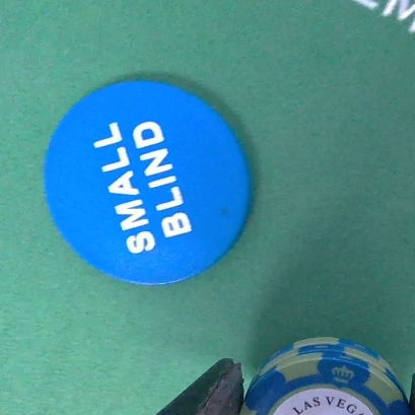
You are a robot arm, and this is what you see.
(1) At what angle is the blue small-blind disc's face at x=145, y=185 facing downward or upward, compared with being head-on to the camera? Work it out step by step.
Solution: Normal (right, down, forward): x=-0.25, y=0.04, z=-0.97
Result: 0°.
